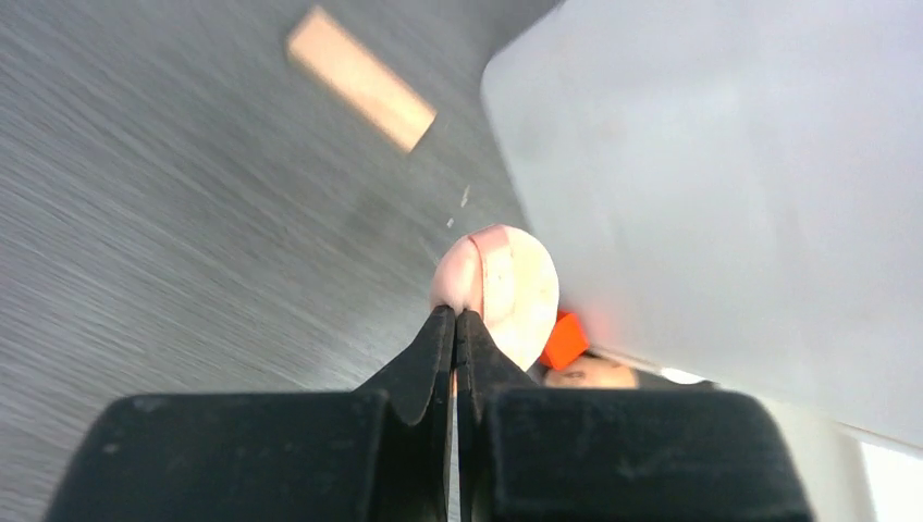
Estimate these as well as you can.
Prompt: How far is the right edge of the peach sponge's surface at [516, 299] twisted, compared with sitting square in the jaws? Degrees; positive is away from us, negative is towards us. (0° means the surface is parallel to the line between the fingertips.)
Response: 30

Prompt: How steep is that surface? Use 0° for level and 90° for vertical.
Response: 8 degrees.

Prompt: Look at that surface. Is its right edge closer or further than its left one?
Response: Further.

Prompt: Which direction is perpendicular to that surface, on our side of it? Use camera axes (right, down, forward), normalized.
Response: [0.50, 0.06, -0.86]

